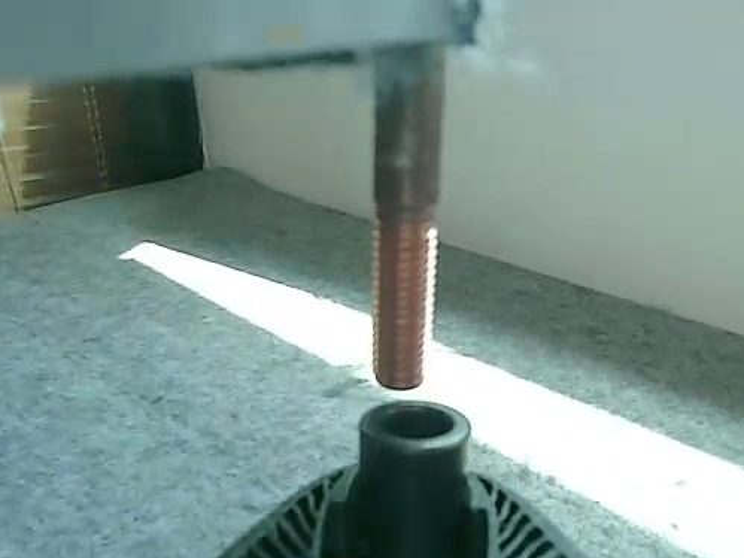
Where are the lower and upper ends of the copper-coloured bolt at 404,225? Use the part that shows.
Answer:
400,388 and 408,43
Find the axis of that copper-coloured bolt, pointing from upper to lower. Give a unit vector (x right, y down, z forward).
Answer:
[-0.01, 0.95, 0.32]
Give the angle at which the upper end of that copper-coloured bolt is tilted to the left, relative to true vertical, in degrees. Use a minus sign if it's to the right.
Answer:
-1
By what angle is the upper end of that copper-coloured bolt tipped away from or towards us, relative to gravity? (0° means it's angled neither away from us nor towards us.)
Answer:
away by 6°
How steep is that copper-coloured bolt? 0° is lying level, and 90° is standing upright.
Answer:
84°
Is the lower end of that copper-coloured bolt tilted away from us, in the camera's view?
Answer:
yes
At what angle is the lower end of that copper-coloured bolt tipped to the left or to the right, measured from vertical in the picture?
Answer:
left by 1°
